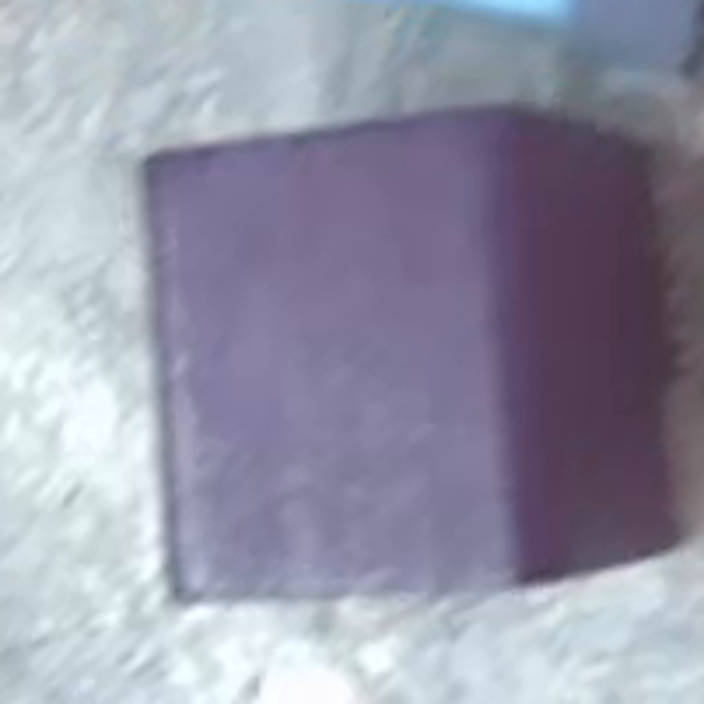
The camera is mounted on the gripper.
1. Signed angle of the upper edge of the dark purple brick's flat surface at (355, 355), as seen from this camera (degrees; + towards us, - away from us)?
3
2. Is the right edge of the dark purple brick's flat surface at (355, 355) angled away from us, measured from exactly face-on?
No.
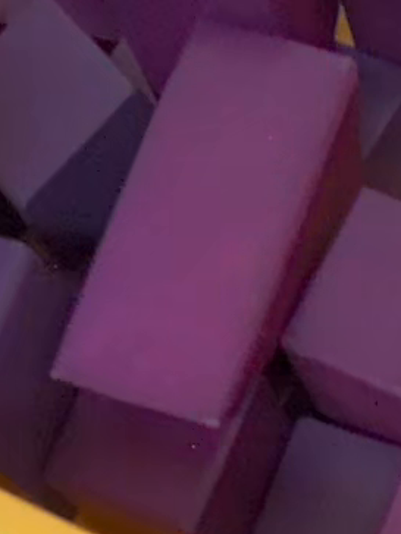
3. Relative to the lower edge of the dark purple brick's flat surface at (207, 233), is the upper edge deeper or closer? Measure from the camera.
Deeper.
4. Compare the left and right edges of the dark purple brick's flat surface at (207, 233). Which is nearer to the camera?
The right edge.
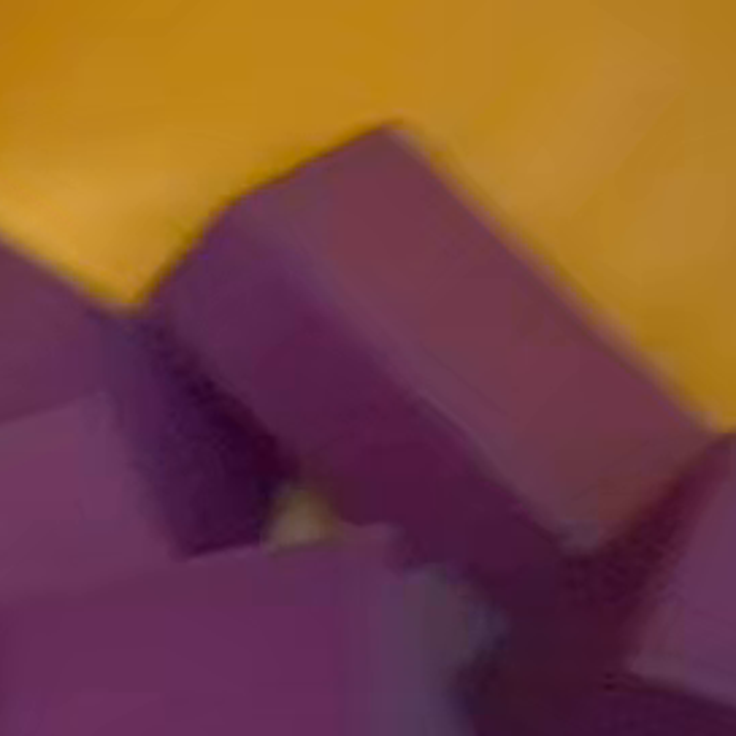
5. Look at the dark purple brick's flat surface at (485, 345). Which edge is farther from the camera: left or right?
The right edge.
